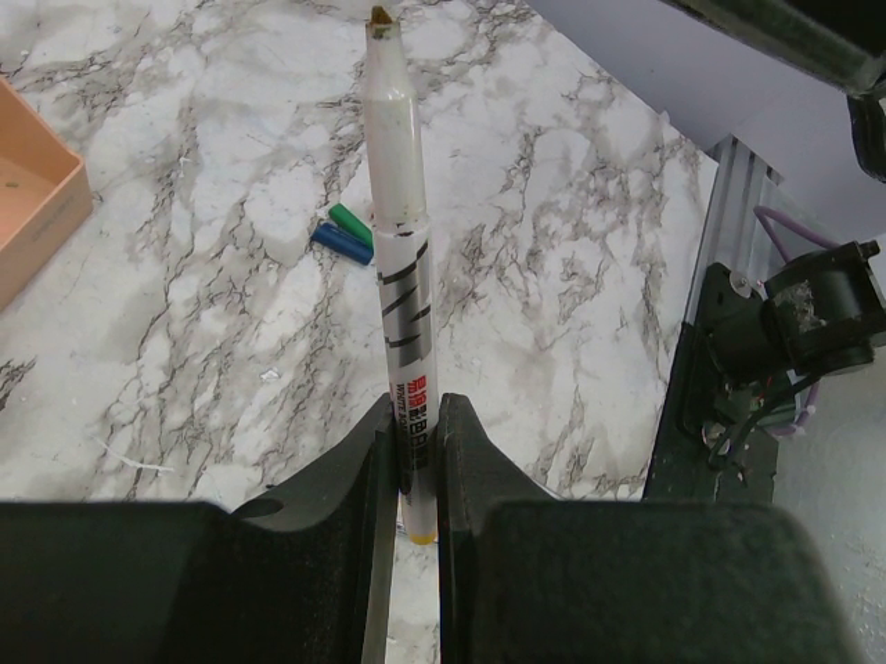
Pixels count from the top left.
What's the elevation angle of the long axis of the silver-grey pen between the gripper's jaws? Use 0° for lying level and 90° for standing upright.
51°
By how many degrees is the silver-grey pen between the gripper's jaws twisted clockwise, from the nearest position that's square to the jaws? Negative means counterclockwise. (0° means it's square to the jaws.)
-1
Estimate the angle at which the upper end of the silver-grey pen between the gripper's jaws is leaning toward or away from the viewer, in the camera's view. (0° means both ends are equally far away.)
41° toward the viewer
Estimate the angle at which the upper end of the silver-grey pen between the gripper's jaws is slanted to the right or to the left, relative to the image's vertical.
5° to the left
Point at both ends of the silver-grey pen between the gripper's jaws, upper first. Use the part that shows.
(382, 5) and (425, 544)
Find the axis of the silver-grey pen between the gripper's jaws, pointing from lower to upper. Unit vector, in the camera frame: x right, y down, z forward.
(-0.03, -0.80, -0.60)
